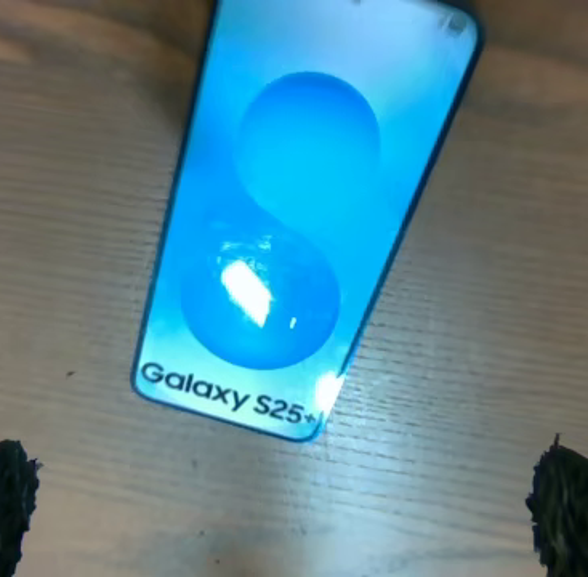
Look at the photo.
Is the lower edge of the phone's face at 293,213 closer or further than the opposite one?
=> Further
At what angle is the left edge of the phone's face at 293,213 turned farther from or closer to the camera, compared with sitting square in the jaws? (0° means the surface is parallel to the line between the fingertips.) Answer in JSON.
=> {"direction": "farther", "degrees": 3}
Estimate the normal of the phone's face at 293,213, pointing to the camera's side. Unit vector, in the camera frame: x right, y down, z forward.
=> (-0.04, 0.40, -0.91)
